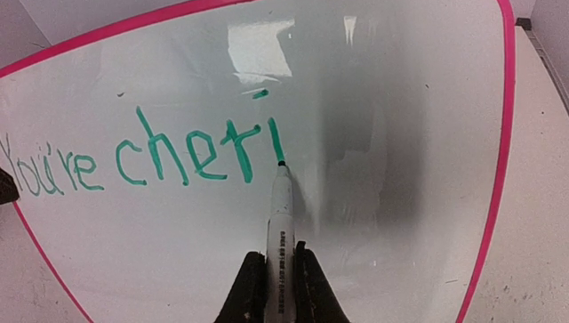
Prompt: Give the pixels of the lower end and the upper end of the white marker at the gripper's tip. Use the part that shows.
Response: column 279, row 322 and column 282, row 162

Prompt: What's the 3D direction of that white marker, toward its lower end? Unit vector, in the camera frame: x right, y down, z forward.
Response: [0.00, 0.47, -0.88]

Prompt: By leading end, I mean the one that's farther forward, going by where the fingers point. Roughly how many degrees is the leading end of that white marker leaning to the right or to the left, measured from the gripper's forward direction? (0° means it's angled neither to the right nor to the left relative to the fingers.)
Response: to the right by 1°

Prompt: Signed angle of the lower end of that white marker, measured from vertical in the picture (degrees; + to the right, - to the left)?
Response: -1

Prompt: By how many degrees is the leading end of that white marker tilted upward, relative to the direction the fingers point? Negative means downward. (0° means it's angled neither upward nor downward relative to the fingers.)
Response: -8

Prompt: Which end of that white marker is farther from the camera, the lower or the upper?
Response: the upper end

